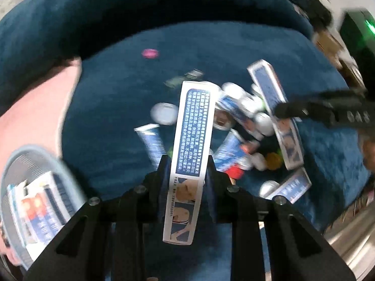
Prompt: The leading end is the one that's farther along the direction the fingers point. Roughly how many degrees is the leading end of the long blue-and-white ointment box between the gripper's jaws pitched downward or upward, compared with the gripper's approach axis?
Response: Upward by 70°

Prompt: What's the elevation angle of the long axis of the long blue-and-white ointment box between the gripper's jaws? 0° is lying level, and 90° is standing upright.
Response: 25°

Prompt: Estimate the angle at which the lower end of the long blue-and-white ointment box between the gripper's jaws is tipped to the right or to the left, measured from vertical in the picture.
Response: To the left by 9°

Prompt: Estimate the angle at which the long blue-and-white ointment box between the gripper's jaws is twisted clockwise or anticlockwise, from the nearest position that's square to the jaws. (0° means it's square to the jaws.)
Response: Clockwise by 8°

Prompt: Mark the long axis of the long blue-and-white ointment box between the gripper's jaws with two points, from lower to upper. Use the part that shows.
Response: (x=176, y=244) and (x=200, y=80)

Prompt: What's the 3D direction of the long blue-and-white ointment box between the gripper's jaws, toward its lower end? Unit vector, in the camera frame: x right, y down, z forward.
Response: x=-0.14, y=0.99, z=0.05

